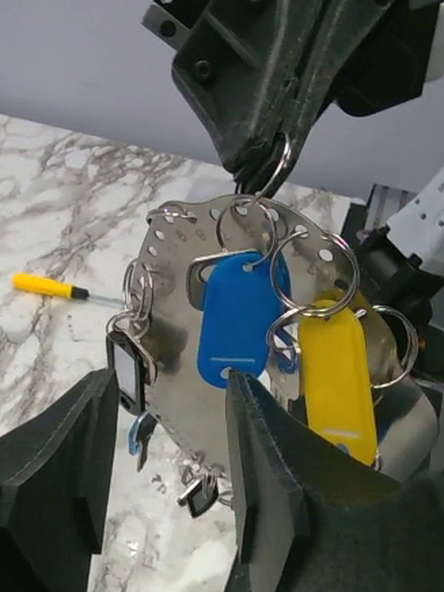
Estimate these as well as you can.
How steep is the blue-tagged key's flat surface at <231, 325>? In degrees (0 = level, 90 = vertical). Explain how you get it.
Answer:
Normal (right, down, forward): [-0.15, 0.32, -0.93]
Up: [0.06, -0.68, -0.73]
Result: 63 degrees
